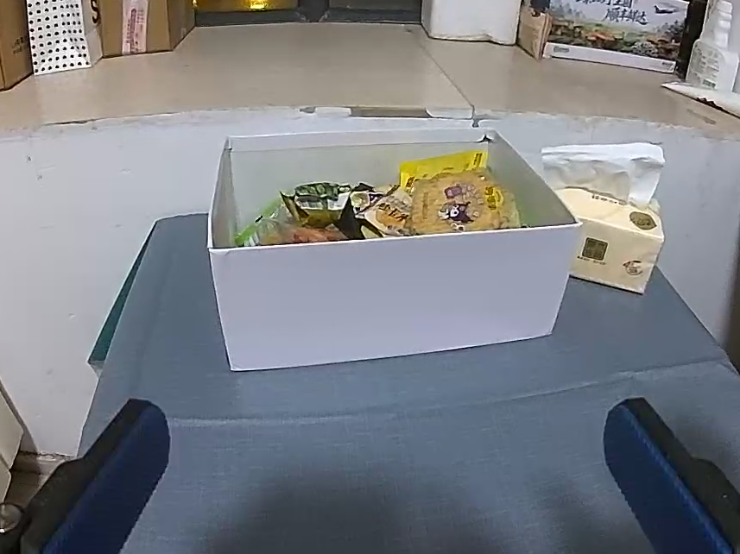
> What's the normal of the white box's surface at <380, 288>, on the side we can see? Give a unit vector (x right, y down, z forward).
(0.18, 0.61, -0.77)
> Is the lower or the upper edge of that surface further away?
lower
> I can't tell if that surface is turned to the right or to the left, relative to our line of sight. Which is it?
right
